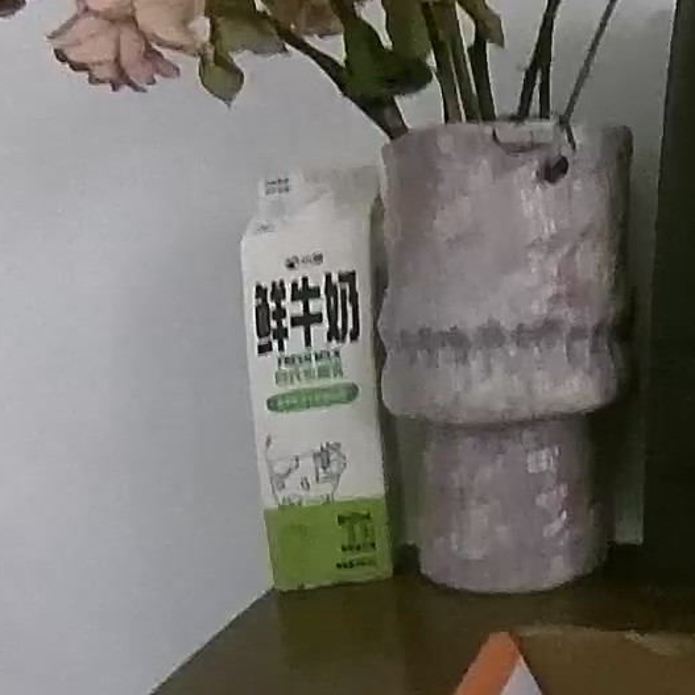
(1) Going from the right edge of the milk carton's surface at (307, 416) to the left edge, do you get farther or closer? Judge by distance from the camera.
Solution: farther
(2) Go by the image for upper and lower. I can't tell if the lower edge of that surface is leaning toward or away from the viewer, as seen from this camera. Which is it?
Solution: away from the viewer
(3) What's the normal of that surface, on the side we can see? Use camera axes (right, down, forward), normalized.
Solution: x=-0.21, y=0.09, z=-0.97
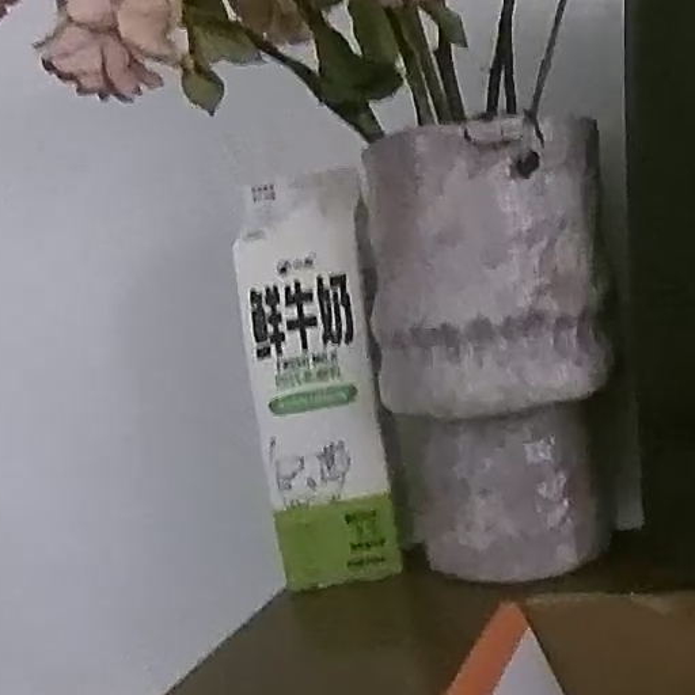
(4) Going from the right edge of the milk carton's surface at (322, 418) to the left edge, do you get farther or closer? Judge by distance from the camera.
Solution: farther
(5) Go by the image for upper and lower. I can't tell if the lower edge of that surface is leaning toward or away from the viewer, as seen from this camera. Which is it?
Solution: away from the viewer
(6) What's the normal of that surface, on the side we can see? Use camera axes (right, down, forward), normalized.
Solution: x=-0.20, y=0.09, z=-0.98
